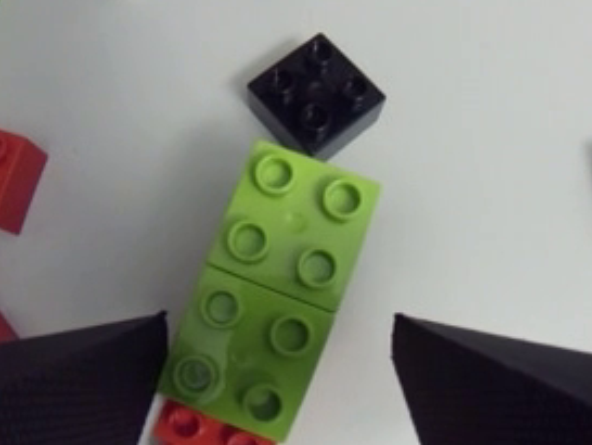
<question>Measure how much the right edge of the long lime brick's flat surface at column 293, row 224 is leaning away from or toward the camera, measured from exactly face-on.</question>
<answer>toward by 1°</answer>
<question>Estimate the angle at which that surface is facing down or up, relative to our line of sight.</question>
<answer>up by 10°</answer>
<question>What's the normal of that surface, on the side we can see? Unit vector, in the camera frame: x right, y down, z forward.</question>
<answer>(-0.01, -0.18, -0.98)</answer>
